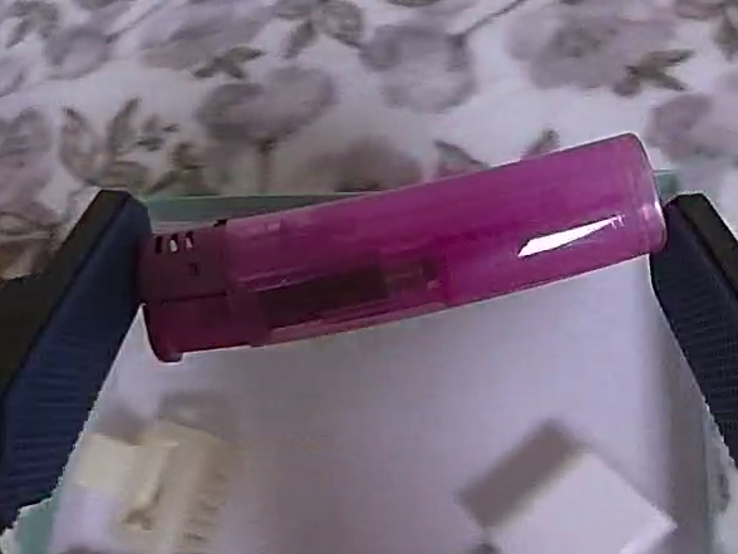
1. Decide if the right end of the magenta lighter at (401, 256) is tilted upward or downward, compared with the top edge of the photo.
Upward
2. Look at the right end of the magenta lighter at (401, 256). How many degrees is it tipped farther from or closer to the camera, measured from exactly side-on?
Closer to the camera by 2 deg
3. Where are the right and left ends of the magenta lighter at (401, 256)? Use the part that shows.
(657, 185) and (140, 305)
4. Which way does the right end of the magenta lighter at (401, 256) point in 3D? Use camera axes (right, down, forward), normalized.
x=0.97, y=-0.22, z=-0.08
